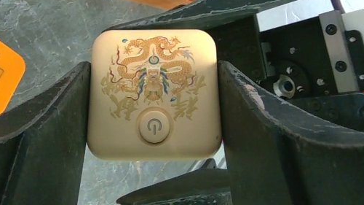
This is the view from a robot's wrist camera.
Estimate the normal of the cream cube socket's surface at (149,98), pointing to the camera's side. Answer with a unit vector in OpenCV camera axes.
x=0.05, y=0.00, z=-1.00
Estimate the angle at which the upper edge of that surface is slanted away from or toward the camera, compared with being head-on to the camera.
1 deg away
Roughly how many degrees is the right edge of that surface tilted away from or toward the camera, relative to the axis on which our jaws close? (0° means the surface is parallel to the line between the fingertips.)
1 deg toward
